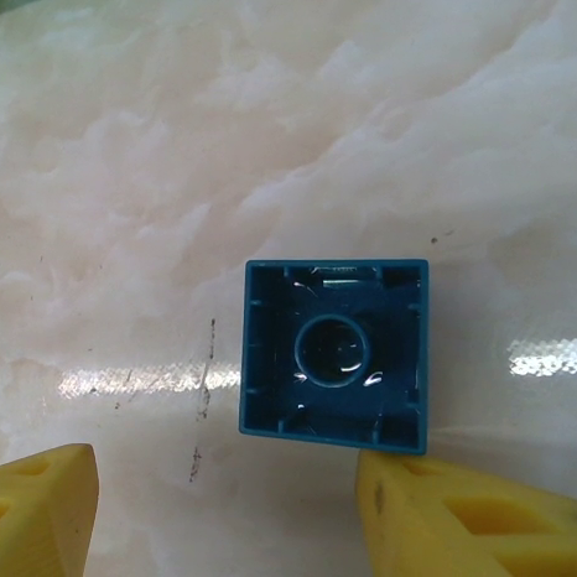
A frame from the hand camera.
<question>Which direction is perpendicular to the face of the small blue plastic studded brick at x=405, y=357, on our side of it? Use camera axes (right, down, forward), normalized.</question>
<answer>x=-0.30, y=-0.08, z=-0.95</answer>
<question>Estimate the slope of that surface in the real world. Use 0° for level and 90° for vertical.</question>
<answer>4 degrees</answer>
